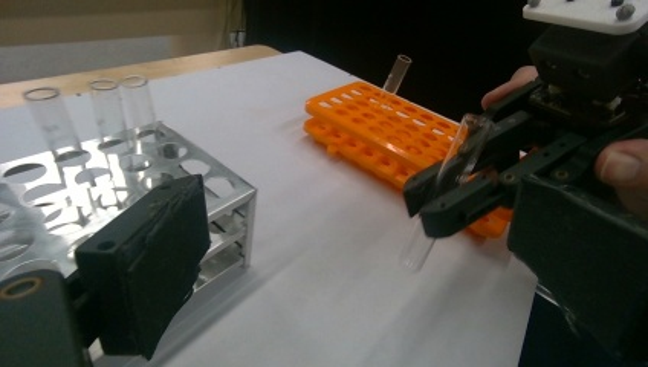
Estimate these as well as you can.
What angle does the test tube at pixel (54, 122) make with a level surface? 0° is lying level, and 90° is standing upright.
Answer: 86 degrees
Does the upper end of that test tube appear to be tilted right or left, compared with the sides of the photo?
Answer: Left
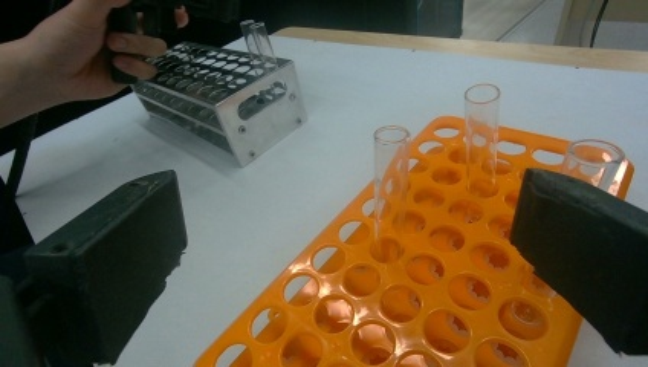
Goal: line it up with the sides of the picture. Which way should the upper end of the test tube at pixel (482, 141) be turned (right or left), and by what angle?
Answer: Turn it left by 1 degree
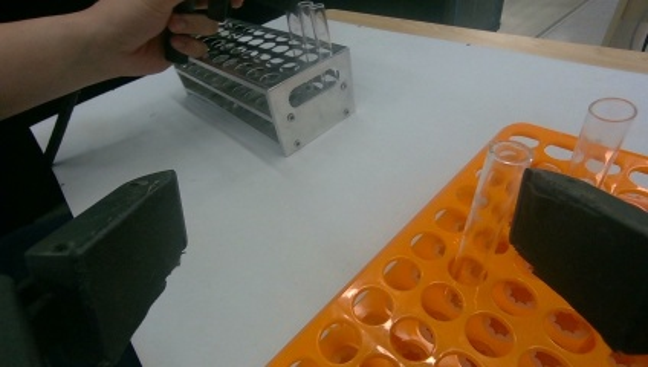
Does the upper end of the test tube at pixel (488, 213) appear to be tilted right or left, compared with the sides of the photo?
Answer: Right
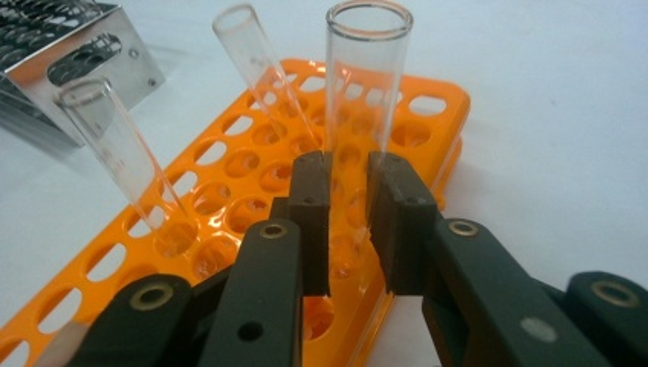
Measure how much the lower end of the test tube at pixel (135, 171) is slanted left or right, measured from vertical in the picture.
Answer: Right by 33 degrees
